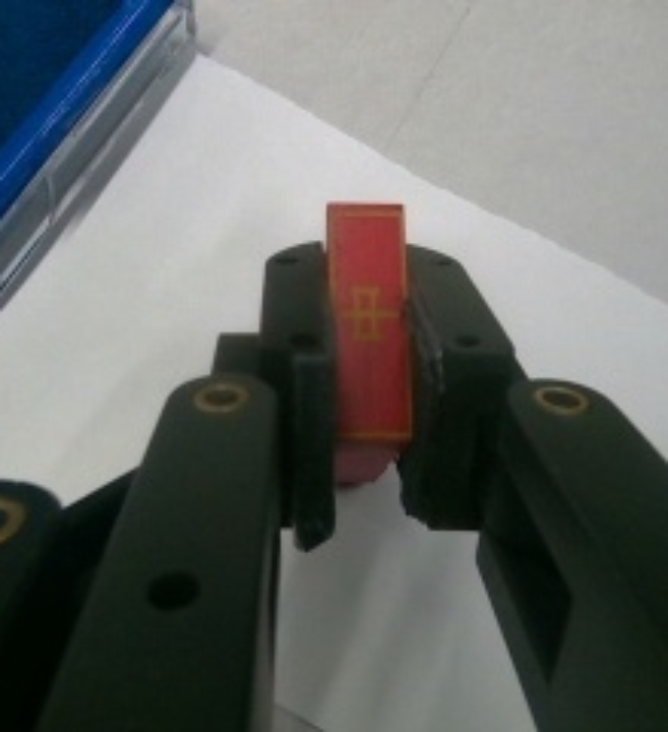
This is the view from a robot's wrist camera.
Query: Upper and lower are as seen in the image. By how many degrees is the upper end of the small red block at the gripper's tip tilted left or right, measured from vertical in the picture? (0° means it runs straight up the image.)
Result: 2° left.
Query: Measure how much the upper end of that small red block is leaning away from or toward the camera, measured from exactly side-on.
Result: 17° away.
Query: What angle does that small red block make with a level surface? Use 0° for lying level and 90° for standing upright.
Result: 3°.
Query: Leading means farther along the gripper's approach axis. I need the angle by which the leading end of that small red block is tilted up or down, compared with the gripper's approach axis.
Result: 58° up.
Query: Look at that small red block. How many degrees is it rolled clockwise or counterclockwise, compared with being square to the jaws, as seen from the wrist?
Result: 1° counterclockwise.
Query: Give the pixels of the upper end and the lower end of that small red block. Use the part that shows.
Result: <366, 201> and <377, 486>
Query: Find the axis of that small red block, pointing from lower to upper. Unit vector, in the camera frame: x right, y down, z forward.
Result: [-0.02, -0.97, 0.25]
